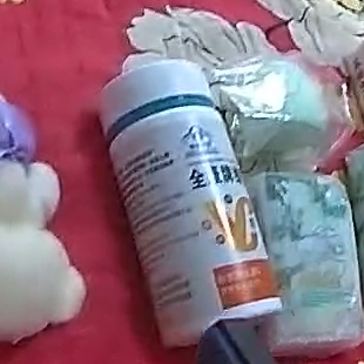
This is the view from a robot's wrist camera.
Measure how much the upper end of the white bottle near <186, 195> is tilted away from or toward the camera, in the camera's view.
16° away.
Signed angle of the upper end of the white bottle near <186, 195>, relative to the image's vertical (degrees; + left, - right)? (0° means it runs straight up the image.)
17
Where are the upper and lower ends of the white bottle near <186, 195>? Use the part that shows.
<140, 57> and <227, 334>
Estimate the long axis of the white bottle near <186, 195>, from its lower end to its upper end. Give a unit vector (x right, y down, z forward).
[-0.30, -0.91, 0.29]
